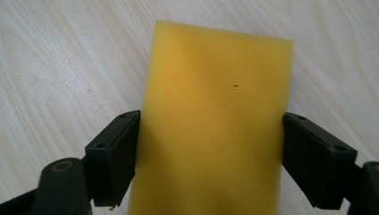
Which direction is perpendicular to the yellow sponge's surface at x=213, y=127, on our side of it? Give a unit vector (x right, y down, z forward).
[0.03, -0.06, -1.00]
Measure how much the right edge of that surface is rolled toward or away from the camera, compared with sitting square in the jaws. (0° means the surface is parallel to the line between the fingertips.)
Away by 1°
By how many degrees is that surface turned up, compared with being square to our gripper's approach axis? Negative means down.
21
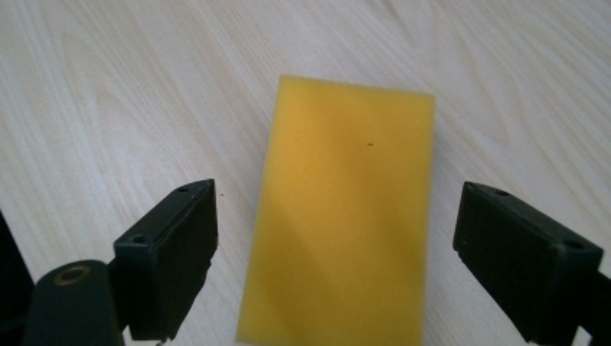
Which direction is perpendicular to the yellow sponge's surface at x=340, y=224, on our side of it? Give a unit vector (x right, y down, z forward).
[0.01, -0.20, -0.98]
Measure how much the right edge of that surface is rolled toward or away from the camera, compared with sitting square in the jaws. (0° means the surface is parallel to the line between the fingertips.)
0°
